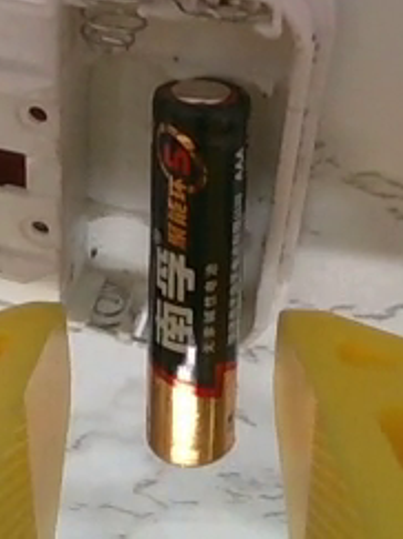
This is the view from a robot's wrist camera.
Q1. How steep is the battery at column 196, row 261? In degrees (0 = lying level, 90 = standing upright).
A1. 7°

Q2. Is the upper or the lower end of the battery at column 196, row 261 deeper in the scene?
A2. The lower end

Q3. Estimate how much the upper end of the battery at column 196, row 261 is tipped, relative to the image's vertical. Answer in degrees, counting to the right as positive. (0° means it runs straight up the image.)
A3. 2

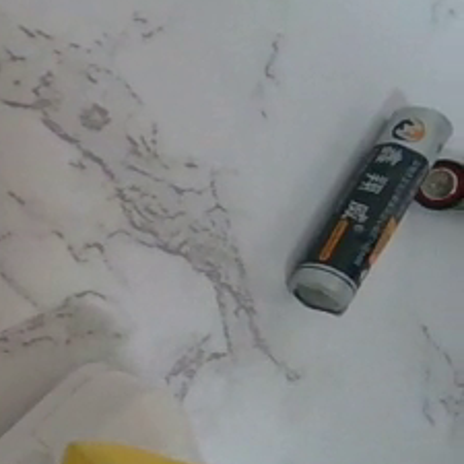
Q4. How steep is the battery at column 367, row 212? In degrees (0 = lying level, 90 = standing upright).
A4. 1°

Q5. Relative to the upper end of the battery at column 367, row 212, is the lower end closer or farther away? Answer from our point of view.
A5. Closer

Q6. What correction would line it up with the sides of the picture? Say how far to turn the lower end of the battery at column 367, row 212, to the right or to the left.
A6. Turn it 33° to the right

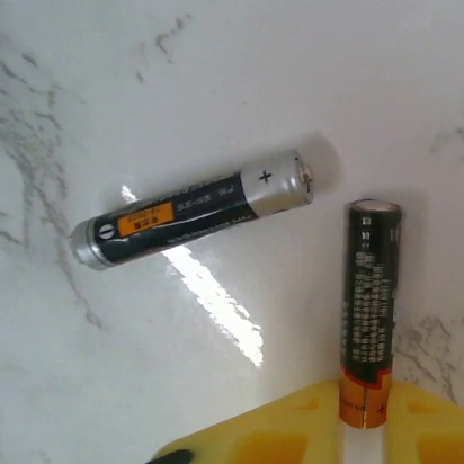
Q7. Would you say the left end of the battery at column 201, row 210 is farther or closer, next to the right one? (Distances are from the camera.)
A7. Farther

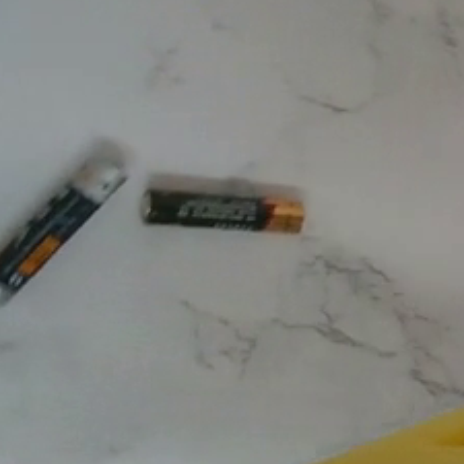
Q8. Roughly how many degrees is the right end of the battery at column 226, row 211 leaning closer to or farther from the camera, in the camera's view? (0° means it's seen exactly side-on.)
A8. 16° farther from the camera

